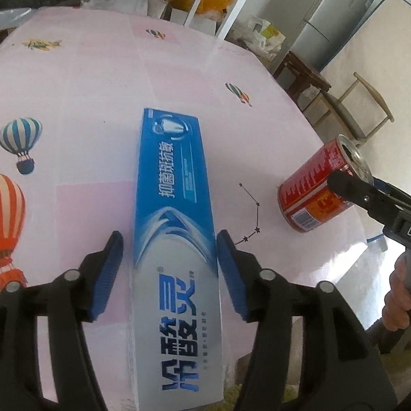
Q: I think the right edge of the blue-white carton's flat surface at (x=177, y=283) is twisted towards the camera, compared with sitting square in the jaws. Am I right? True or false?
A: false
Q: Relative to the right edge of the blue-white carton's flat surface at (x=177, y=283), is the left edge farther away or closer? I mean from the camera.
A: closer
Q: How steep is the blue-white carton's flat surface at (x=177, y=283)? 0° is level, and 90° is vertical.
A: 6°
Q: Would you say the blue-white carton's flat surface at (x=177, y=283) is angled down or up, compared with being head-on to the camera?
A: up
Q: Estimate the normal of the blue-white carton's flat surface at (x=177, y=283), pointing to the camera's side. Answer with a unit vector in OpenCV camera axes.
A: [0.37, -0.48, -0.80]
